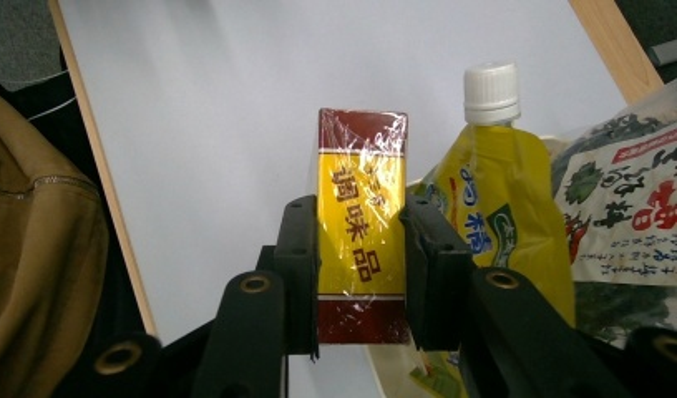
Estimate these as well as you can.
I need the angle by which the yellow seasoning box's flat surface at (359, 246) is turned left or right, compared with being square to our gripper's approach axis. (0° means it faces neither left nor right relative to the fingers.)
1° right
